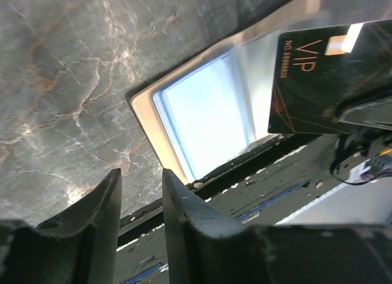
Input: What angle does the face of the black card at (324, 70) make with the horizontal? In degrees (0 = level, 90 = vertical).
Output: 37°.
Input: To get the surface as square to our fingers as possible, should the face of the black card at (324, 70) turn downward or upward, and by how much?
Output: Turn it 1° upward.
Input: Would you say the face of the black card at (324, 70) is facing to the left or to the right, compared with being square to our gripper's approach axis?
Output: To the left.
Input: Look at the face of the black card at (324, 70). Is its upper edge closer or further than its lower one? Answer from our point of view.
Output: Closer.
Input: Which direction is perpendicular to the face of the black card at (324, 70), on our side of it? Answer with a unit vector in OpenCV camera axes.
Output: [-0.04, 0.77, -0.64]
